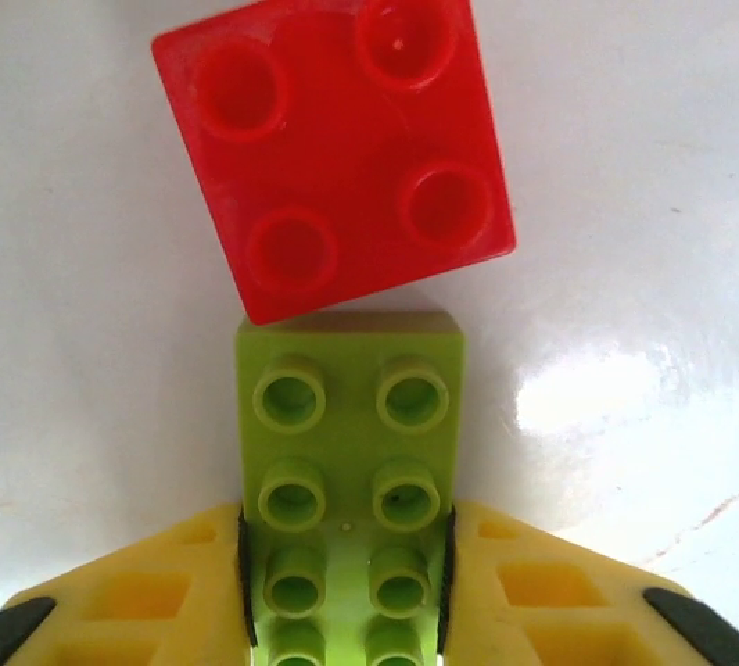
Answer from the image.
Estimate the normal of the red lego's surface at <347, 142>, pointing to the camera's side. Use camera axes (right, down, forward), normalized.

x=0.08, y=0.35, z=-0.93

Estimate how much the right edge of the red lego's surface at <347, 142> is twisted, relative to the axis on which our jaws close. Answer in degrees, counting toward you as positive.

-2

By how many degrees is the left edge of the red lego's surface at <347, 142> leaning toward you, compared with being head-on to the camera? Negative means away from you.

2

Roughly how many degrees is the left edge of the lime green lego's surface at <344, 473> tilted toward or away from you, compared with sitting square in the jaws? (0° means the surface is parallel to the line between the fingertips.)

1 degree toward me

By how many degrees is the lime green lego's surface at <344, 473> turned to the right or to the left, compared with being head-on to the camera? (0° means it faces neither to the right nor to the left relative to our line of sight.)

1 degree to the right

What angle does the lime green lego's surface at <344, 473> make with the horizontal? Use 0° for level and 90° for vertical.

1 degree

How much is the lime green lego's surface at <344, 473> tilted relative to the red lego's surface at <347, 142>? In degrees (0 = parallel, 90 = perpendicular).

2 degrees

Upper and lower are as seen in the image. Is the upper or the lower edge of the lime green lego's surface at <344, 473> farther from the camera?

the lower edge

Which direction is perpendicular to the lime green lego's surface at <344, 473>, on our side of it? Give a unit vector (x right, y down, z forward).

x=0.05, y=0.33, z=-0.94

